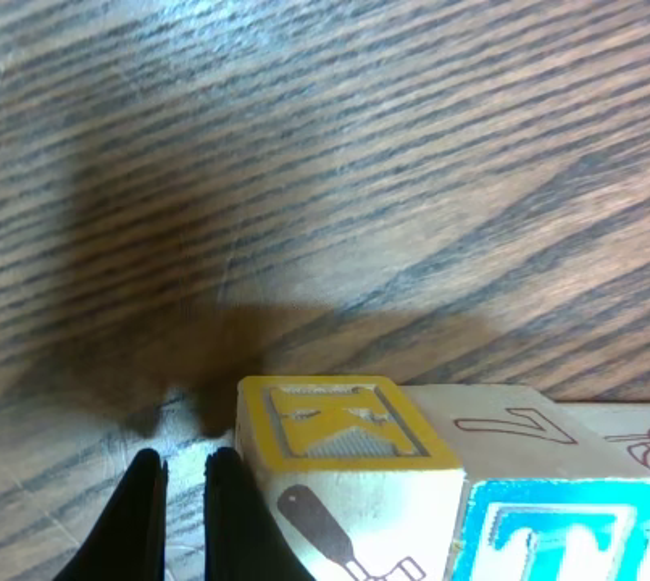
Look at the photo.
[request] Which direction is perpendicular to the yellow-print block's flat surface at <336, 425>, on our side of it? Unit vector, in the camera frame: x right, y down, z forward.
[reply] (0.12, -0.92, -0.38)
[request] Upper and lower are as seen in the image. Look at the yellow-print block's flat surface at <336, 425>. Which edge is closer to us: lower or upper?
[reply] lower
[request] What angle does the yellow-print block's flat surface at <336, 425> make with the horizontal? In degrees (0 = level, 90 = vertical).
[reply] 84 degrees
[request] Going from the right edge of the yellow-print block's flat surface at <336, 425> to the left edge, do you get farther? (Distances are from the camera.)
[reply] no
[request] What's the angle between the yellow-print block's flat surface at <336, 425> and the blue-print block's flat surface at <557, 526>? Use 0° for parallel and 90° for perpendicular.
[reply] 82 degrees
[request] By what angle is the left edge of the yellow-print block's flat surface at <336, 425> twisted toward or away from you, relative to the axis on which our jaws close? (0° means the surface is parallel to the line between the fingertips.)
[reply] 0 degrees
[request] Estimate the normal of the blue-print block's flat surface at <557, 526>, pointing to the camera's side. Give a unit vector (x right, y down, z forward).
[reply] (0.28, 0.27, -0.92)
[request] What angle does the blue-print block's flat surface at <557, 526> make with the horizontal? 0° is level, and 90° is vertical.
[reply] 2 degrees
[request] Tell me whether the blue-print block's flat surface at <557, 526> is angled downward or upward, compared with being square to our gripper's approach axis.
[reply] up
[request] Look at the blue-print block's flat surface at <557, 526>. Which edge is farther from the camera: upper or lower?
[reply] lower
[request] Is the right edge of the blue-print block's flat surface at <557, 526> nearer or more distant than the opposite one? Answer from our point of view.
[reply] more distant
